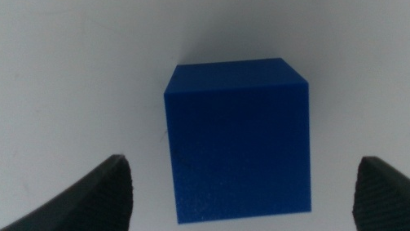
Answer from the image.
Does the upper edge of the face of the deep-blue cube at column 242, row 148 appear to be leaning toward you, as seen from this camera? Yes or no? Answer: Yes.
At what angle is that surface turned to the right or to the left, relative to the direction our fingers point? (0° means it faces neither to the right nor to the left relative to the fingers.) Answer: 0 degrees.
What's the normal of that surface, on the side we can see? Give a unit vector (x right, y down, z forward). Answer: x=-0.06, y=0.33, z=-0.94
